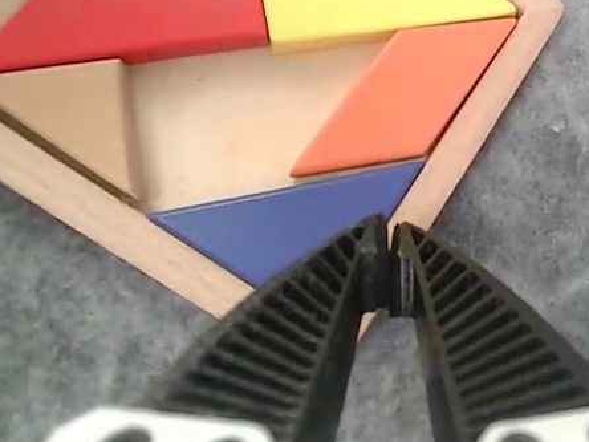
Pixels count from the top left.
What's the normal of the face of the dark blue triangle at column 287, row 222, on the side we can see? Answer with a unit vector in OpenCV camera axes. x=-0.04, y=-0.07, z=-1.00
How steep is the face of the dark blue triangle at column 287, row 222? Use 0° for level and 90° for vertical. 3°
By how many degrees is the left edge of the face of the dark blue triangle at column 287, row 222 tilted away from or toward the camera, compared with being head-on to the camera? 3° away from the camera
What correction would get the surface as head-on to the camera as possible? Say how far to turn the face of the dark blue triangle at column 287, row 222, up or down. turn it 4° down
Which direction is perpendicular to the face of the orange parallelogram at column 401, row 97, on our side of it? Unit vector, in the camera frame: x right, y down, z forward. x=-0.03, y=-0.04, z=-1.00
